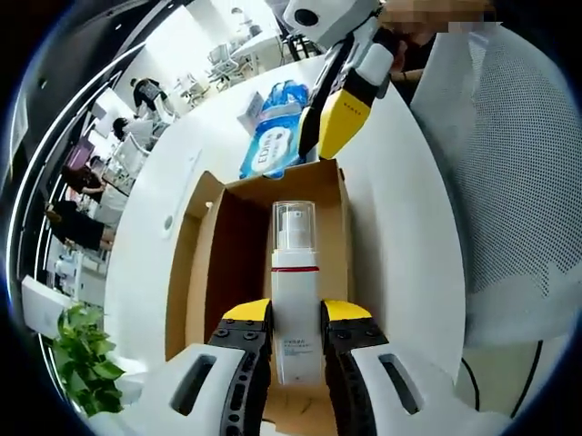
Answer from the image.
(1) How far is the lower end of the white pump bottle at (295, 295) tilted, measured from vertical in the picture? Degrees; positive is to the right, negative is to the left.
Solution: 2
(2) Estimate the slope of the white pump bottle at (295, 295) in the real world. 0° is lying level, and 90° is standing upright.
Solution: 6°
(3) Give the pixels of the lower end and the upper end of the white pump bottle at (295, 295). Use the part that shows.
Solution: (299, 386) and (292, 200)
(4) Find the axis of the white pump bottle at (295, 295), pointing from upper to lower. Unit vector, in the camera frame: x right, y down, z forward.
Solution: (0.02, 0.94, -0.33)
